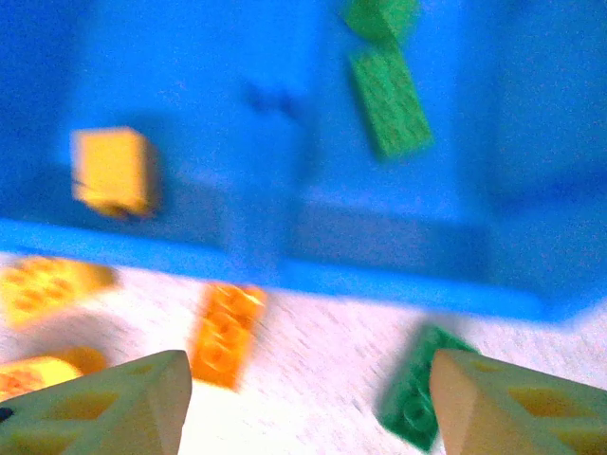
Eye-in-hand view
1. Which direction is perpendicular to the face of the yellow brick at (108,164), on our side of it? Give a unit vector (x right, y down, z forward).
[0.04, -0.12, -0.99]
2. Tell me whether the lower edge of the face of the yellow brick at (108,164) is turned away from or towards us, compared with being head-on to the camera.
Towards.
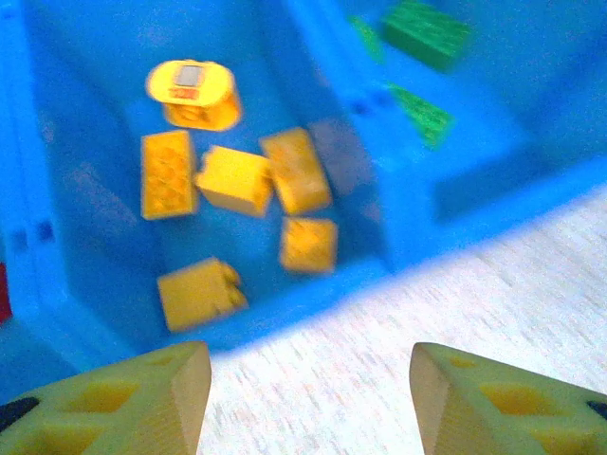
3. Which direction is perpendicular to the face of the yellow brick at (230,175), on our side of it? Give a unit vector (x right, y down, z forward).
[-0.10, -0.26, -0.96]
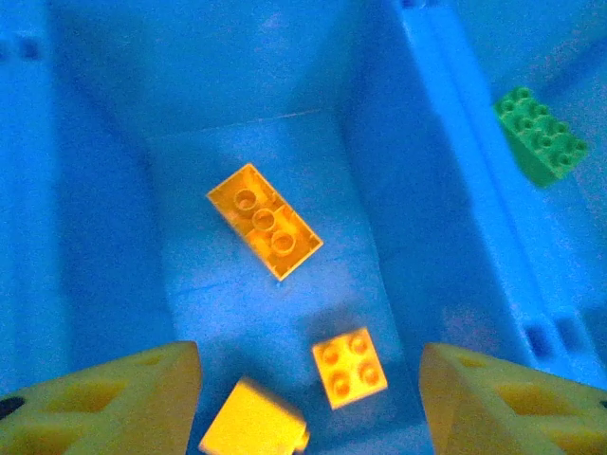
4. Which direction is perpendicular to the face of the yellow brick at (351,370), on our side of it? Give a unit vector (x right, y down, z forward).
[0.02, -0.24, -0.97]
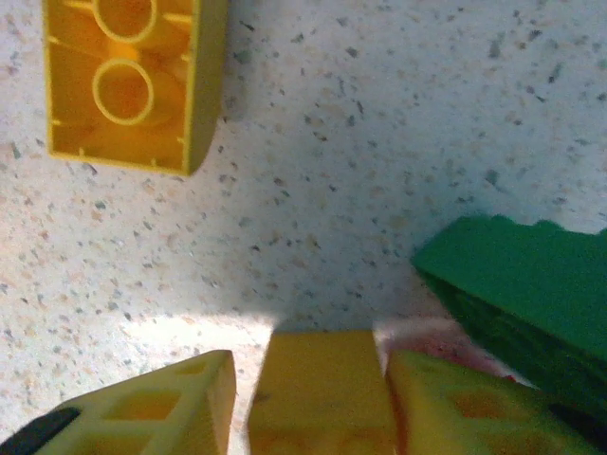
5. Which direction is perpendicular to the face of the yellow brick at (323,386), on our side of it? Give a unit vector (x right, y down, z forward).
[-0.05, -0.99, -0.15]
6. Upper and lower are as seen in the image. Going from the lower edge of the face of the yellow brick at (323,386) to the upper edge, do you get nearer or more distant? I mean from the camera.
More distant.
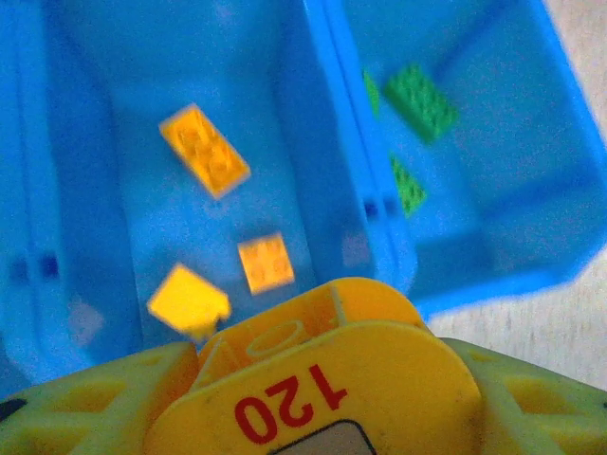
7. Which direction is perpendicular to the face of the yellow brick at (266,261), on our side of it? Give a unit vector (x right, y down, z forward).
[0.18, -0.21, -0.96]
